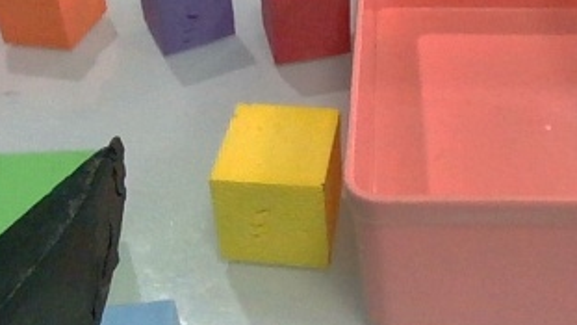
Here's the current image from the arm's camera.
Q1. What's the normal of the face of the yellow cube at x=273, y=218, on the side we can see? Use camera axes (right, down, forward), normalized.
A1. (-0.16, 0.70, -0.69)

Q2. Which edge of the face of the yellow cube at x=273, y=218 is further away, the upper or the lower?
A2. lower

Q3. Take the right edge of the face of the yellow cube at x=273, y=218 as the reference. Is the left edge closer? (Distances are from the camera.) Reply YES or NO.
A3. NO

